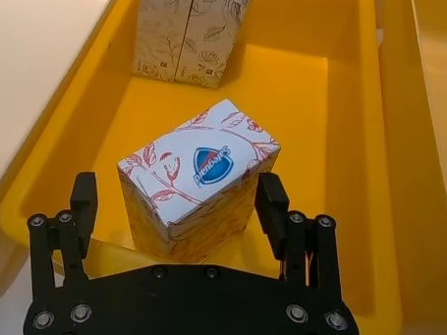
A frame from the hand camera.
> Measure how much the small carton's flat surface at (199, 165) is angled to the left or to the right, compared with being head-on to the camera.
6 deg right
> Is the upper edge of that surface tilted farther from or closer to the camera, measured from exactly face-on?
farther
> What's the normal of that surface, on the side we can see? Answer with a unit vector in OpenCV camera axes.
x=0.15, y=-0.45, z=-0.88
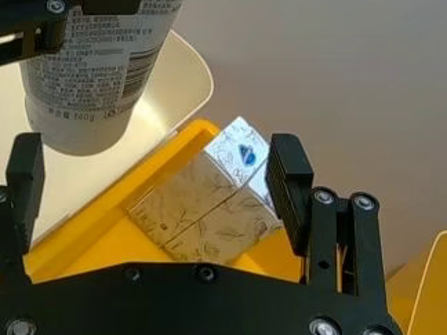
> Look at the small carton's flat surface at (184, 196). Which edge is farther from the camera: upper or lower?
lower
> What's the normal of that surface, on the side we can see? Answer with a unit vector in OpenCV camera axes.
x=-0.39, y=0.49, z=-0.78
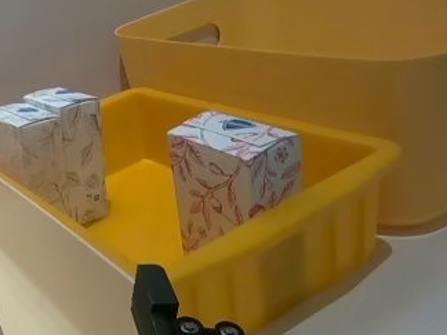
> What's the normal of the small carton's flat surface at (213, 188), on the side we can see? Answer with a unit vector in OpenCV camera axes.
x=-0.72, y=0.37, z=-0.59
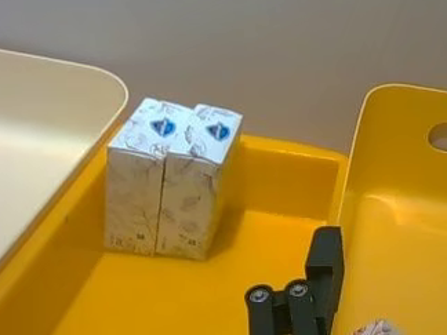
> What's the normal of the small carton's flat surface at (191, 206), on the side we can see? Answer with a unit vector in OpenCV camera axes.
x=-0.21, y=0.62, z=-0.76
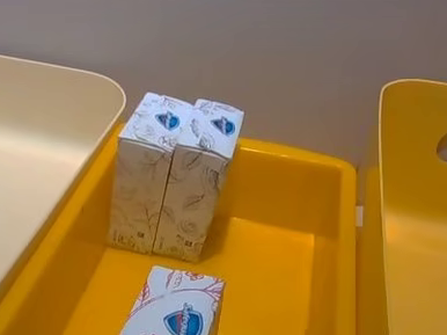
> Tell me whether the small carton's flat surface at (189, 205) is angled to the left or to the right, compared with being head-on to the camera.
left
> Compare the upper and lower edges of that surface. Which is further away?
lower
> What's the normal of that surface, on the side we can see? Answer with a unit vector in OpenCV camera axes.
x=-0.13, y=0.55, z=-0.83
